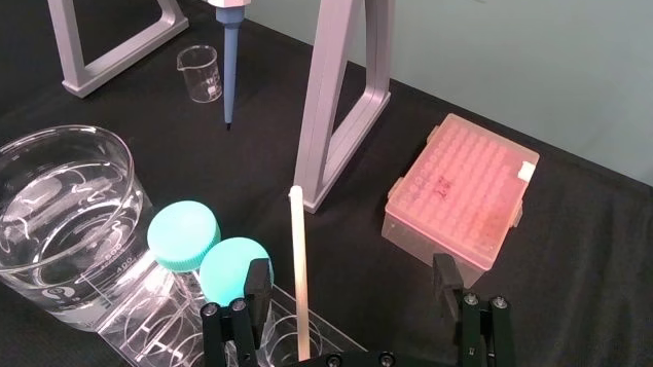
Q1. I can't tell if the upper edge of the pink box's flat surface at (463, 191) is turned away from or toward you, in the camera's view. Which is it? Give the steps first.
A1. Normal (right, down, forward): x=0.04, y=-0.54, z=-0.84
Result: away from me

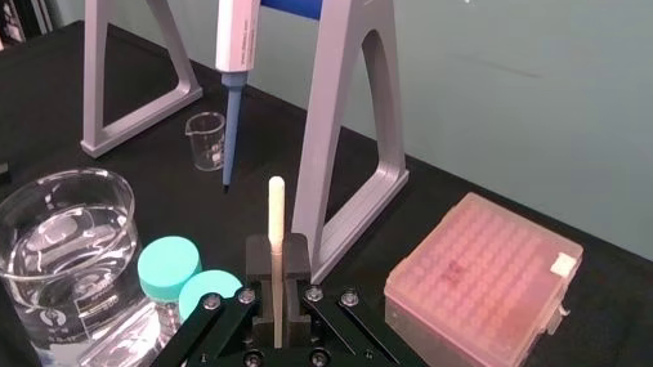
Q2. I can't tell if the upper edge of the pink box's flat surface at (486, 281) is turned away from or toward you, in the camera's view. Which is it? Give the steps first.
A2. Normal (right, down, forward): x=0.01, y=-0.72, z=-0.69
Result: away from me

